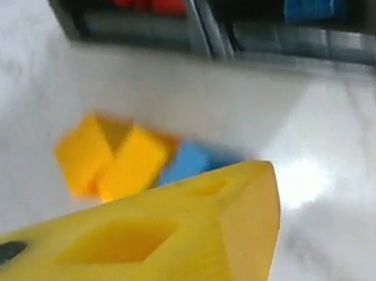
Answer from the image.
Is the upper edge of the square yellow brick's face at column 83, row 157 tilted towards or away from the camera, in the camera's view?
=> Away.
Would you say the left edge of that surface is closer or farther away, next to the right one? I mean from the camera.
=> Farther away.
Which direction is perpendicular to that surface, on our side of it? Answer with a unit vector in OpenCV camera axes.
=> x=-0.65, y=-0.18, z=-0.74
